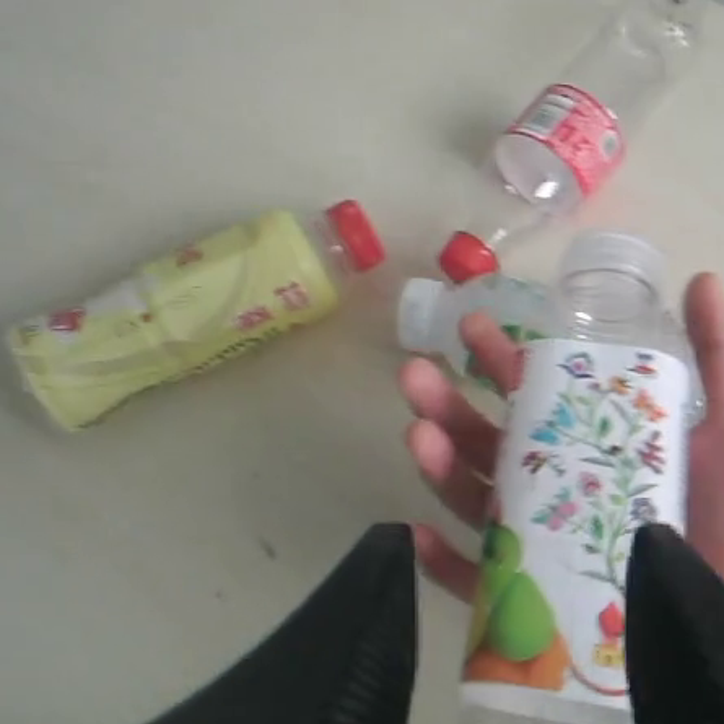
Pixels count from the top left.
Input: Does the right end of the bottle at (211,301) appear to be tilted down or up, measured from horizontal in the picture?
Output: up
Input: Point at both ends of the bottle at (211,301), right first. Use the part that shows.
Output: (371,225) and (26,389)
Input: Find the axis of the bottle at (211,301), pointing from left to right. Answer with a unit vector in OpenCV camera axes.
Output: (0.88, -0.46, 0.03)
